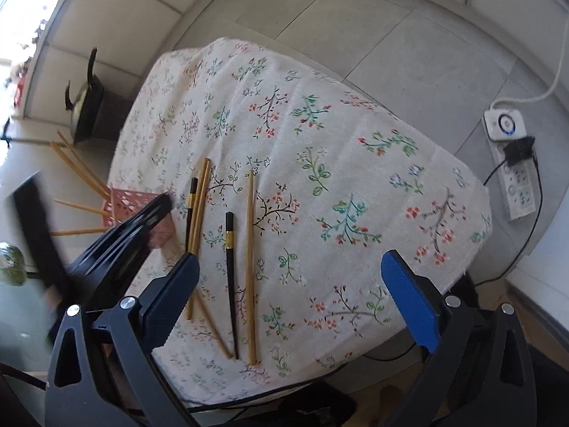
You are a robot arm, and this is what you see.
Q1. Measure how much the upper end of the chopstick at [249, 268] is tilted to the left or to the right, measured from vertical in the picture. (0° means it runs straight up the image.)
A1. 0°.

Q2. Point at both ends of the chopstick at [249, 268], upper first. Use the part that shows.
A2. [251, 170] and [253, 365]

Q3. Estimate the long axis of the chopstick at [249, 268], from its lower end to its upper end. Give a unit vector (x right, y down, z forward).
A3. (0.02, -1.00, -0.01)

